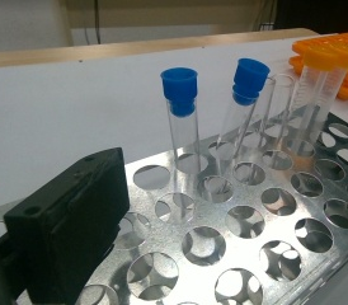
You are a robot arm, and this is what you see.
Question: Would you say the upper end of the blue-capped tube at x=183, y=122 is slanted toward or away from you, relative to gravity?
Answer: Toward me

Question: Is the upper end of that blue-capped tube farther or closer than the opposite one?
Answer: Closer

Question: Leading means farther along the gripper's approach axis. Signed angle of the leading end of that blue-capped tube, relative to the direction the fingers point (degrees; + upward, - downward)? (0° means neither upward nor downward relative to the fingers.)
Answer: -59

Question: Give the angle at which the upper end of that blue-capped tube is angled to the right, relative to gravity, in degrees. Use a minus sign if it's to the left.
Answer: -6

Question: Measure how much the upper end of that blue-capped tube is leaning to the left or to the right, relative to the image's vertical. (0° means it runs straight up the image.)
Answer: 5 deg to the left

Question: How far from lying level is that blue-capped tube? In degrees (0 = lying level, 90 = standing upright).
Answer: 80 deg

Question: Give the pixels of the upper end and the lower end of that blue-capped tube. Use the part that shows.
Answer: x=178, y=67 and x=188, y=174

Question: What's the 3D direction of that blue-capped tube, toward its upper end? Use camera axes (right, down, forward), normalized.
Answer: (-0.10, -0.65, -0.75)

